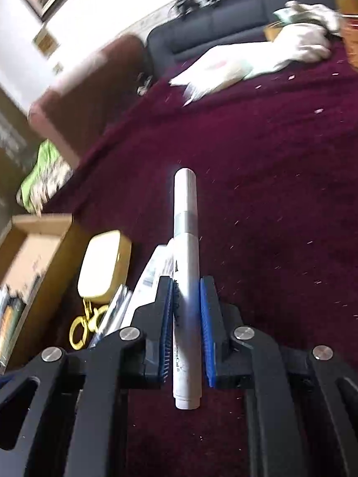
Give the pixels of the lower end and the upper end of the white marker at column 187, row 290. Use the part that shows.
column 190, row 409 and column 185, row 168
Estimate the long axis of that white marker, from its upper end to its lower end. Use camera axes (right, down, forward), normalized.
x=0.00, y=0.90, z=-0.43
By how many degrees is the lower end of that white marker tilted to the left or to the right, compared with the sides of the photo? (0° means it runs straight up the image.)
Right by 1 degree.
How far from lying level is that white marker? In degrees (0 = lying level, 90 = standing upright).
10 degrees.
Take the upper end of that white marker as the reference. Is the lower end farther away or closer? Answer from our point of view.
Closer.
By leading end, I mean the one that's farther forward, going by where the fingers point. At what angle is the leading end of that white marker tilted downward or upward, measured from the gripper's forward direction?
Up by 45 degrees.
